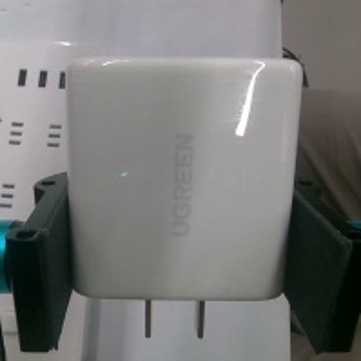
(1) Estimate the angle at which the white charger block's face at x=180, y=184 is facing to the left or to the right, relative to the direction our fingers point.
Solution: left by 1°
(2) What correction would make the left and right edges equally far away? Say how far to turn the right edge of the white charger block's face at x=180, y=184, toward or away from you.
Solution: turn it toward me by 5°
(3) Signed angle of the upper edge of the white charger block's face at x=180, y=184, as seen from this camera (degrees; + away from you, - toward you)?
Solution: -11
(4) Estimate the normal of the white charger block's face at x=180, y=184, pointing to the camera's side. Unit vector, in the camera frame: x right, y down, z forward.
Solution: [0.08, 0.18, -0.98]
